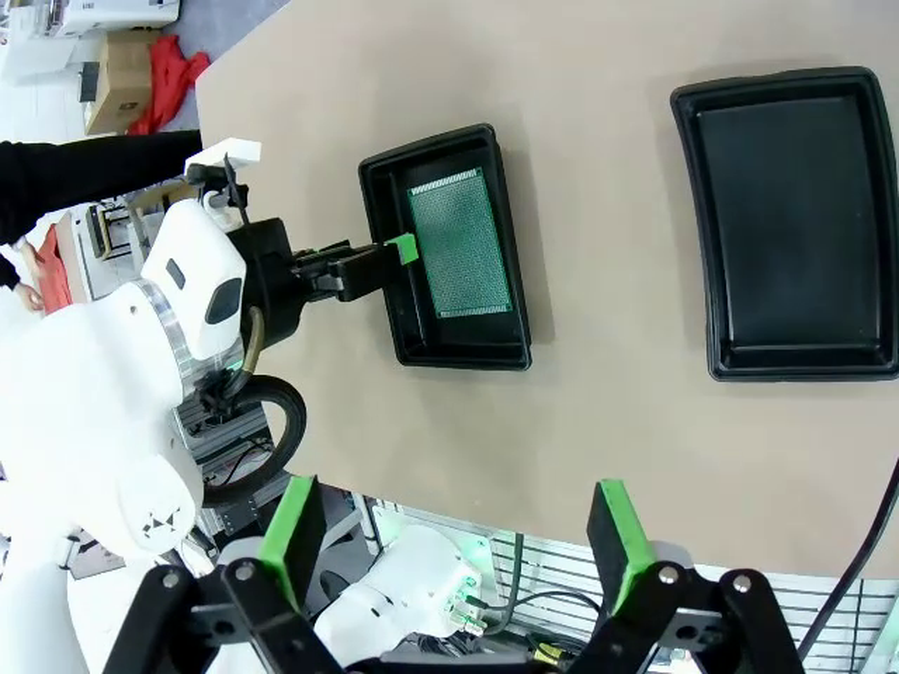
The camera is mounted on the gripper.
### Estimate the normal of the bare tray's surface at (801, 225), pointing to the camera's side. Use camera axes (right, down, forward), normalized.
[-0.56, 0.29, -0.78]

